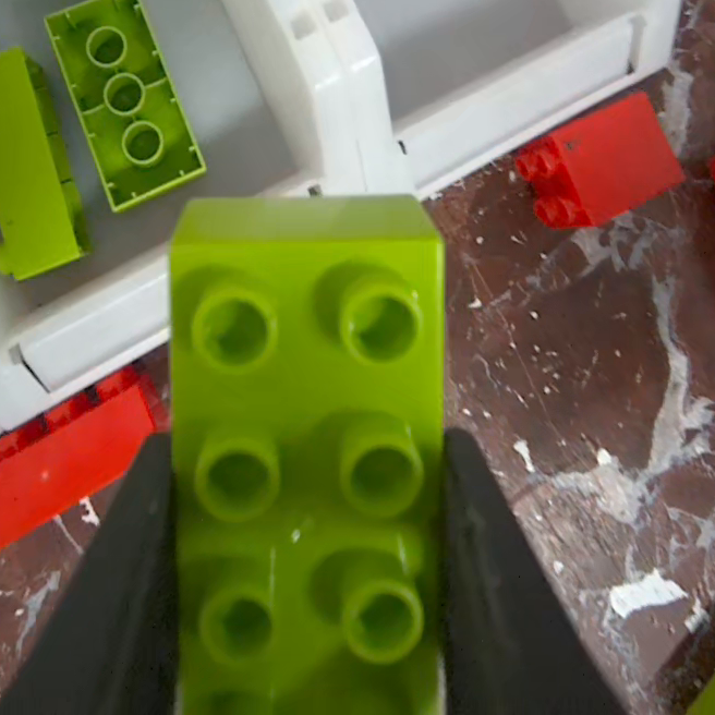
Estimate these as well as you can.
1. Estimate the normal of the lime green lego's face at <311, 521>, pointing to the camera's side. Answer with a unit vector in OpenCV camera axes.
[0.08, 0.36, -0.93]
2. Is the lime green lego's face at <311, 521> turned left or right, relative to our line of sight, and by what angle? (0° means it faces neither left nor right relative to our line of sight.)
1° right
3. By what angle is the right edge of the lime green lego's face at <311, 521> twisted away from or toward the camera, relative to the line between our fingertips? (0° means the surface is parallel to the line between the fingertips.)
0°
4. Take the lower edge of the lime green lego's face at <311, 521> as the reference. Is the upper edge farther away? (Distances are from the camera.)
no
